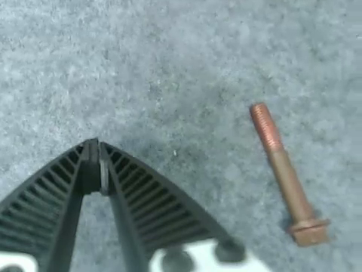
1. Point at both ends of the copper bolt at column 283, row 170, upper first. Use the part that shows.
column 256, row 104 and column 313, row 245
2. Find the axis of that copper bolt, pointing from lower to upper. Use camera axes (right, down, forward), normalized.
x=-0.22, y=-0.91, z=0.36
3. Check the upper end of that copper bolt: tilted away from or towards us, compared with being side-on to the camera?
away from us
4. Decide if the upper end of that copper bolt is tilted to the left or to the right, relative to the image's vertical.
to the left
